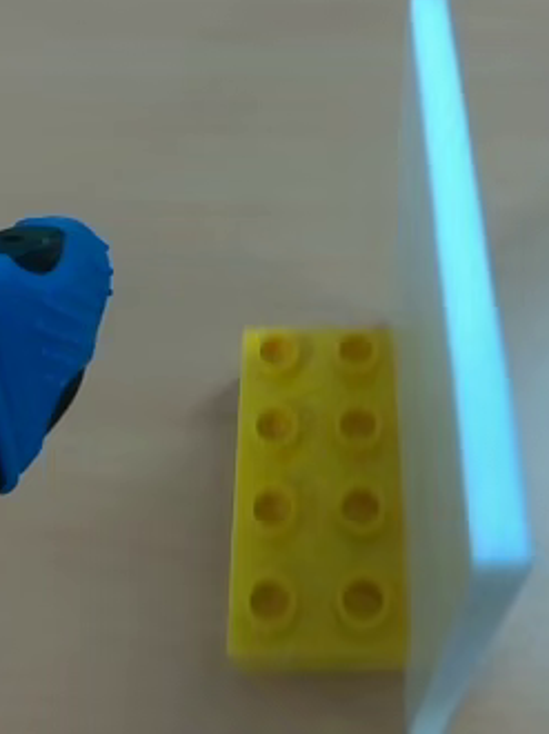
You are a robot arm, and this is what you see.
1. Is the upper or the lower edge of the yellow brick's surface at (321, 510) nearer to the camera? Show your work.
Normal (right, down, forward): x=-0.06, y=-0.43, z=-0.90
Result: The lower edge.
